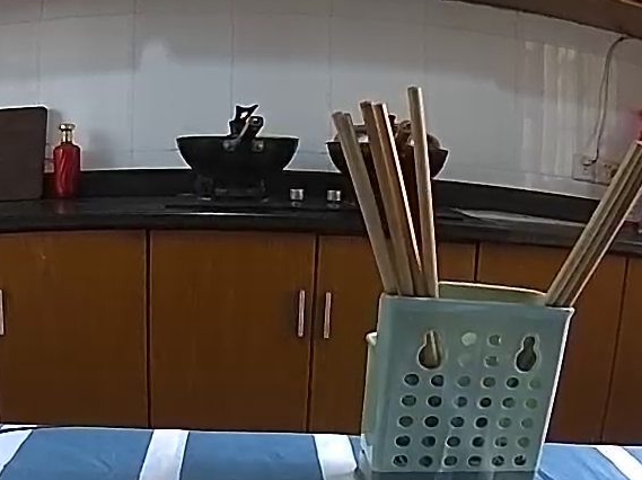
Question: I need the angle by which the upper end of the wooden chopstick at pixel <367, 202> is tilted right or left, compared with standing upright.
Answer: Left by 20 degrees

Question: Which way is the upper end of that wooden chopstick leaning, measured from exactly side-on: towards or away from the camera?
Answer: Towards

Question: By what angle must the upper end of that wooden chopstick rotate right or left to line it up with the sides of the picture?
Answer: Turn it right by 17 degrees

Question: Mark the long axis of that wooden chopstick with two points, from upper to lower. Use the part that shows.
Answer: <338, 111> and <394, 294>

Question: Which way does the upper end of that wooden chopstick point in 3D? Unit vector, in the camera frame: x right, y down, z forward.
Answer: [-0.29, -0.88, -0.38]

